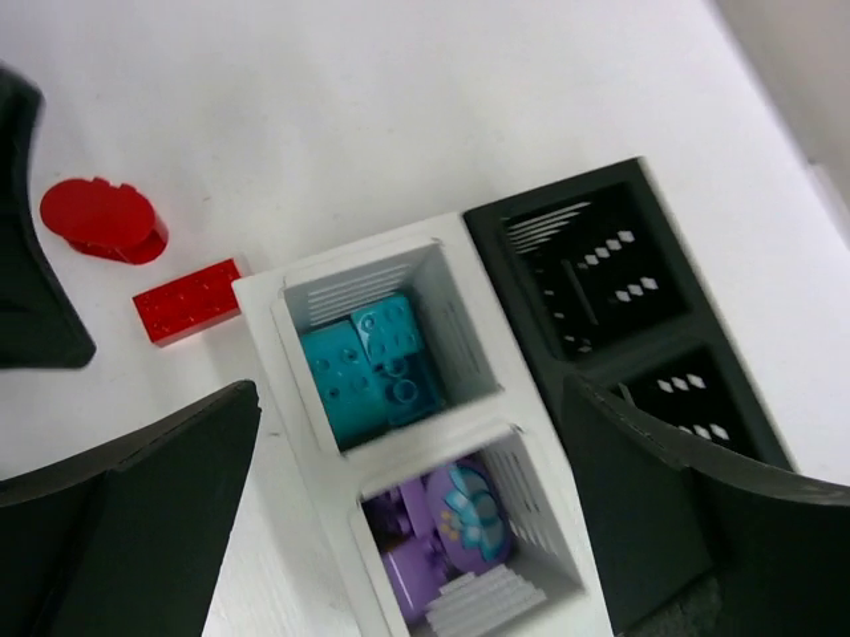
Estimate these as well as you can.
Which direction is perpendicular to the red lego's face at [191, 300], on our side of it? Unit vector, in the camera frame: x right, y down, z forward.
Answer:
x=0.19, y=-0.23, z=-0.96
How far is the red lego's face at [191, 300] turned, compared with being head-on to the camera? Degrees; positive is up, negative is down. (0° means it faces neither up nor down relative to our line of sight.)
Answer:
15
